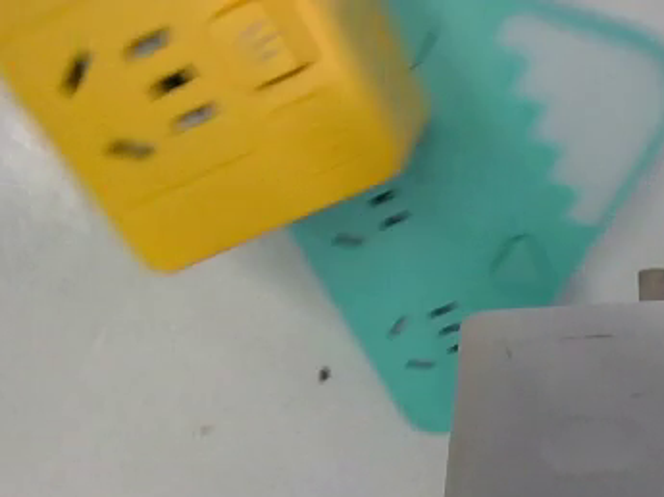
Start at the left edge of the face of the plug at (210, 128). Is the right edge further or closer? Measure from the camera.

Closer.

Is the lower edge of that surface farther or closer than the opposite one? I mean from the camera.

Farther.

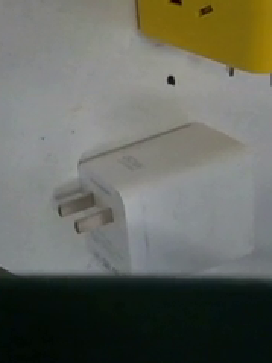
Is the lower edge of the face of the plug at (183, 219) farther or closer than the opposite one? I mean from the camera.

Farther.

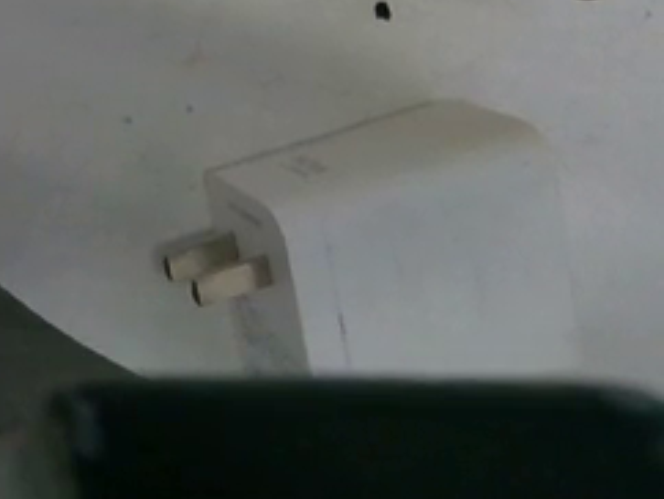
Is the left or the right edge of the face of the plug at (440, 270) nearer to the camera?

Left.

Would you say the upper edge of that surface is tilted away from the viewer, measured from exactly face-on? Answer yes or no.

No.

